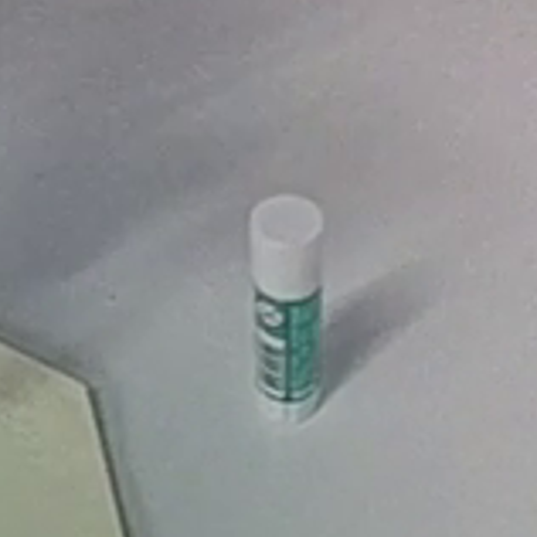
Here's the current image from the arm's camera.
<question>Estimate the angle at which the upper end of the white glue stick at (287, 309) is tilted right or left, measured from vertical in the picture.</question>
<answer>1° left</answer>
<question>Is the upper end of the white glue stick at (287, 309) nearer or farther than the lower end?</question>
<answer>Nearer</answer>
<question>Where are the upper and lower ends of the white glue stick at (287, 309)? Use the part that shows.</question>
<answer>(284, 195) and (287, 423)</answer>
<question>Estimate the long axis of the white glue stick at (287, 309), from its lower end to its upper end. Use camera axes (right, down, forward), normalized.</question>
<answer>(-0.01, -0.69, -0.72)</answer>
